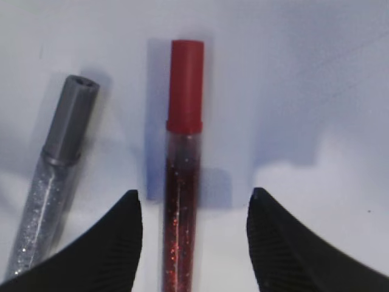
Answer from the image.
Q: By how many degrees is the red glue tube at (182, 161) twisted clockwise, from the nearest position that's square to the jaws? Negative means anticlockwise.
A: 3
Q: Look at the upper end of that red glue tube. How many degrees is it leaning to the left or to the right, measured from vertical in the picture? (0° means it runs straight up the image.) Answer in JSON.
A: {"direction": "right", "degrees": 3}
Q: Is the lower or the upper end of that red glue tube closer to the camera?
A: upper
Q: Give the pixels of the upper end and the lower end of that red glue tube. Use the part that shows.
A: (188, 40) and (176, 291)
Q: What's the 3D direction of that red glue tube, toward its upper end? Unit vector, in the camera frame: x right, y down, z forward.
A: [0.06, -0.93, -0.36]
